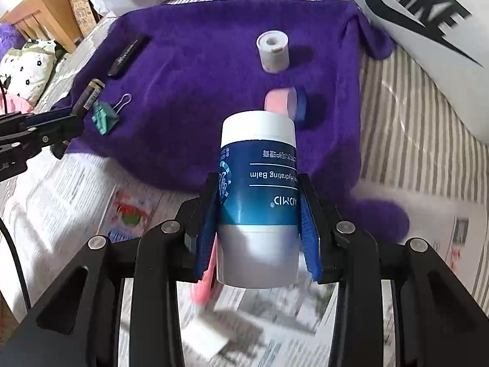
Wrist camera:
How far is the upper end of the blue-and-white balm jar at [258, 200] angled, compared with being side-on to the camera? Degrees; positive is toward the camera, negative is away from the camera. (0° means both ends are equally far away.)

-2

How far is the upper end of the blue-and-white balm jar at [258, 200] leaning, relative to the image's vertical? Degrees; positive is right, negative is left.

0

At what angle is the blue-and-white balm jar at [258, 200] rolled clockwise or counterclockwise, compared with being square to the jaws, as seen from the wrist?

0°

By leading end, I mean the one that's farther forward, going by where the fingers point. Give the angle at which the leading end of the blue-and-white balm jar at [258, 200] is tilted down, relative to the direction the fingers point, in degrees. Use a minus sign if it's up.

-54

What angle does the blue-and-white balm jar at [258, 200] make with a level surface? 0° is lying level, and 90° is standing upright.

10°

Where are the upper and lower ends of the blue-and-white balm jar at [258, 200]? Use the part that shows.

[259, 111] and [258, 288]

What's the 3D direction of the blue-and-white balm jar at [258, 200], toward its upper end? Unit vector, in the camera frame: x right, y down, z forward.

[0.02, -0.99, 0.10]

